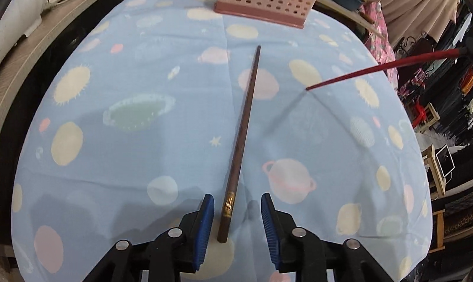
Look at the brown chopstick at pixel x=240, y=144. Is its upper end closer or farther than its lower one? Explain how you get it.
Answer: Ends: upper x=258, y=45; lower x=221, y=243
Axis, lower to upper (right, down, forward): x=0.18, y=-0.86, z=0.48
Result: Farther
